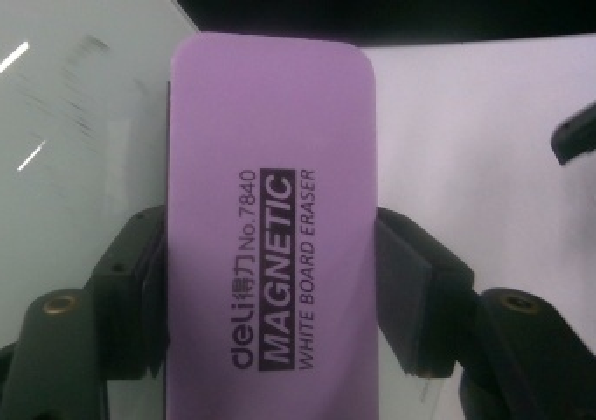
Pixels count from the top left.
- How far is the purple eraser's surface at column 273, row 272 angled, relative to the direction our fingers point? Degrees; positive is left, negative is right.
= -5
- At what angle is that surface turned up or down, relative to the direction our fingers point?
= 22 degrees up.
